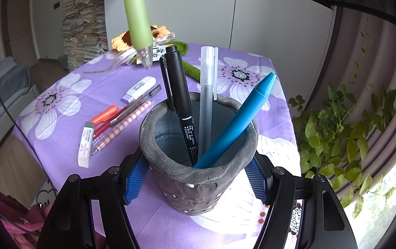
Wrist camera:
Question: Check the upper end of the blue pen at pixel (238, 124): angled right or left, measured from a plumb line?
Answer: right

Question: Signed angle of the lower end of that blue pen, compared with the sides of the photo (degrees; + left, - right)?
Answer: 38

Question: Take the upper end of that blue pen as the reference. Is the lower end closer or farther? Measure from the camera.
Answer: farther

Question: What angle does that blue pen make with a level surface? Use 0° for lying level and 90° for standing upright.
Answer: 59 degrees

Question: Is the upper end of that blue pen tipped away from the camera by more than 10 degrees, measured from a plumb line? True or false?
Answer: true

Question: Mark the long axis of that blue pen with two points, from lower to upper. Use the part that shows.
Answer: (198, 171) and (274, 73)

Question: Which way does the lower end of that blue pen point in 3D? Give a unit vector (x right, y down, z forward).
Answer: [-0.51, 0.75, 0.42]

